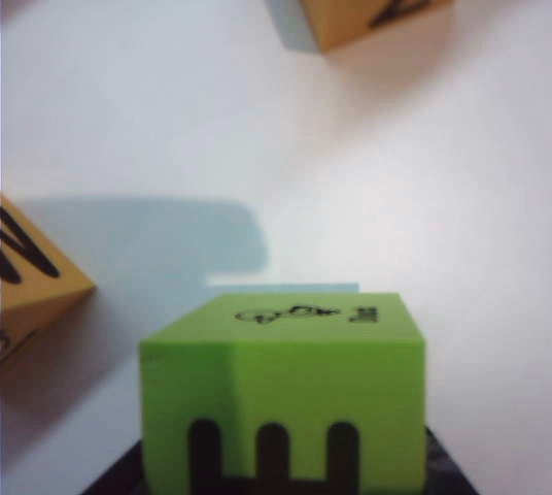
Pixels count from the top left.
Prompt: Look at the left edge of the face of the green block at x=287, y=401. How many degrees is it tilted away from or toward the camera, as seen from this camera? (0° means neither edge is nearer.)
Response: Away from the camera by 8 degrees.

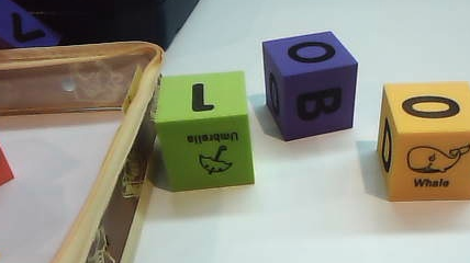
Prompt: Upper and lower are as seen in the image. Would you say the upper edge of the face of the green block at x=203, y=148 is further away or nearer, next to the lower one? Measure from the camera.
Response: Nearer.

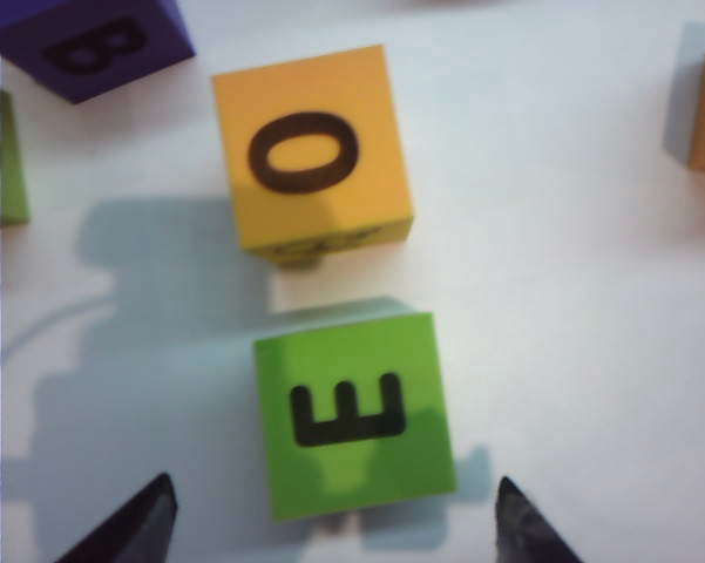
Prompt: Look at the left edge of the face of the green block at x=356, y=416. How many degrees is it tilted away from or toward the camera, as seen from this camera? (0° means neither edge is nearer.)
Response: Away from the camera by 3 degrees.

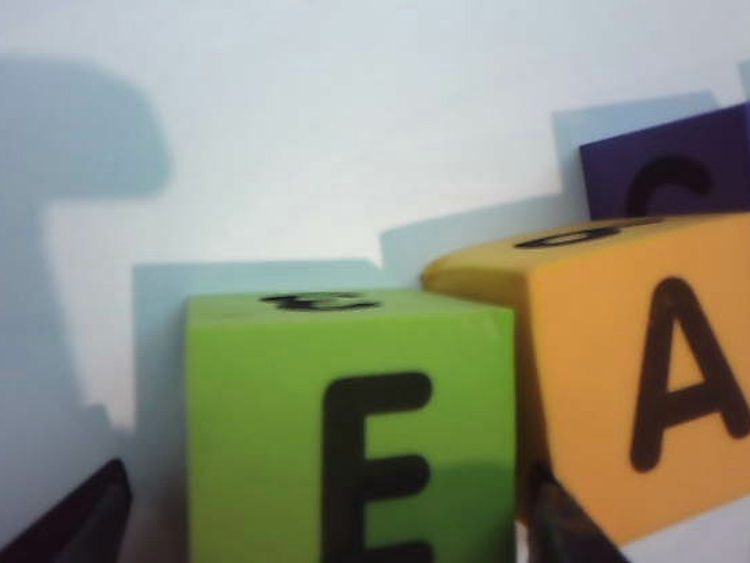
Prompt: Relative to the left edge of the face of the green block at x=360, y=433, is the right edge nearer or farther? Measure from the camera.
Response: Farther.

